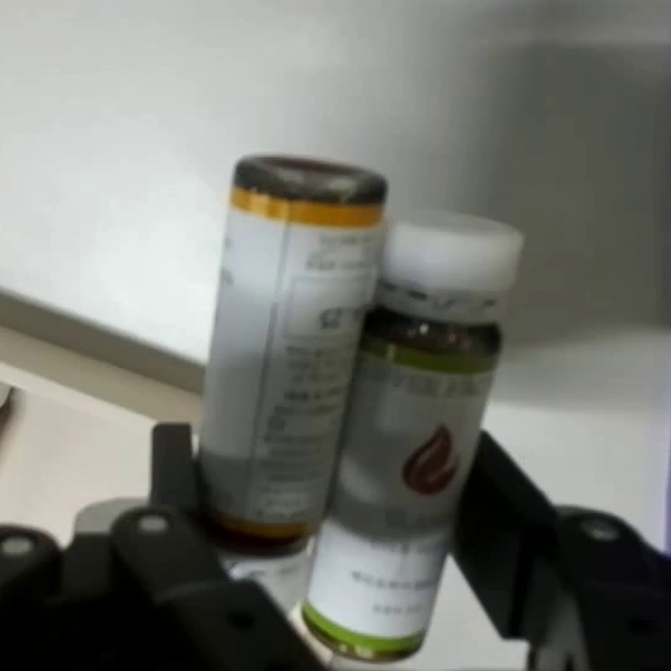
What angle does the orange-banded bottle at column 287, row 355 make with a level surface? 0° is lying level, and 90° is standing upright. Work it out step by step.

Ends: lower column 253, row 546; upper column 322, row 160
Axis, upper to lower (right, down, forward): [-0.18, 0.95, 0.24]
Up: [-0.12, 0.29, -0.95]
Result: 4°.

